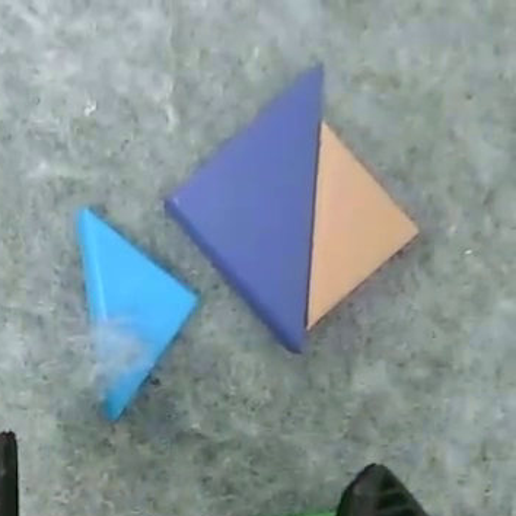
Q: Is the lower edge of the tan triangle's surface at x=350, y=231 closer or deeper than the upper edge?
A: closer
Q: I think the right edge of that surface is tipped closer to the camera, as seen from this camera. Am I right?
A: no
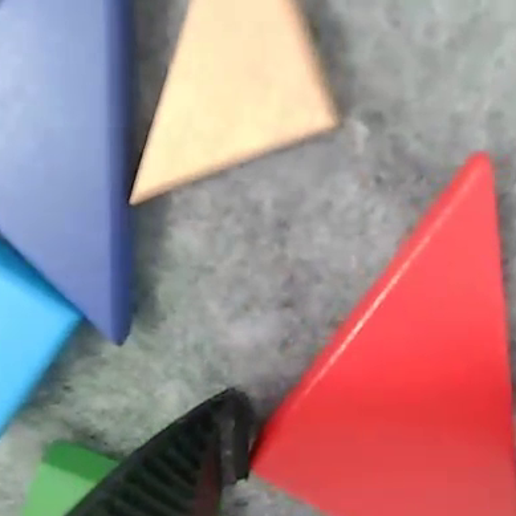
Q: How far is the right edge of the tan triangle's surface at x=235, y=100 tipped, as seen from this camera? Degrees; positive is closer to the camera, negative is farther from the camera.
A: 8
